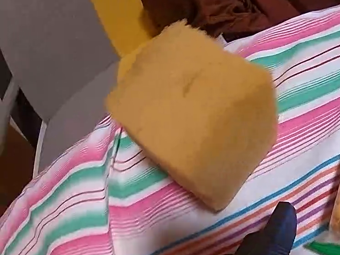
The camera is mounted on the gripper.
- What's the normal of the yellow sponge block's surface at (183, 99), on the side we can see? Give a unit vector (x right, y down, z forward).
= [-0.45, -0.30, -0.84]
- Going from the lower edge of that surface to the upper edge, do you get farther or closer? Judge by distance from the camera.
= Farther
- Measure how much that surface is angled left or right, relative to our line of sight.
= 26° left
